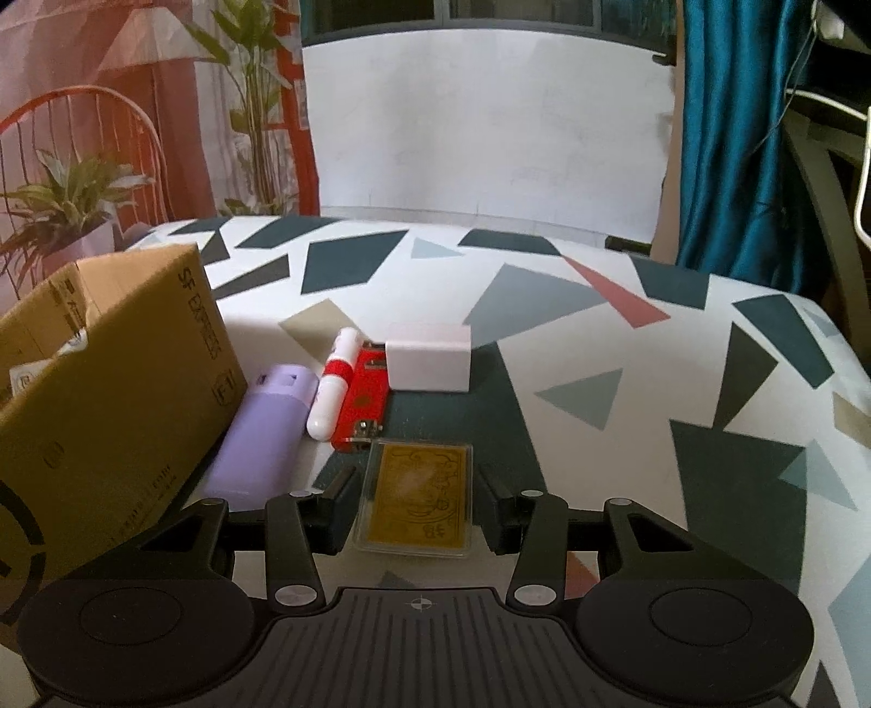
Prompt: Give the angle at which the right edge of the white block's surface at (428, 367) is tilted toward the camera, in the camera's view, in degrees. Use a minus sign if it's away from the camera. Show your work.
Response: Normal (right, down, forward): x=-0.03, y=0.57, z=-0.82
Result: 4

